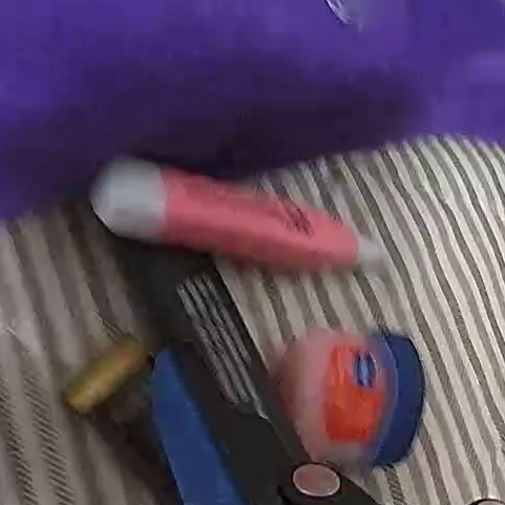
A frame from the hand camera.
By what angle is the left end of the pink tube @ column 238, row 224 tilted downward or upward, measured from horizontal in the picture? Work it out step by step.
Ends: left column 92, row 188; right column 382, row 260
Result: upward by 14°
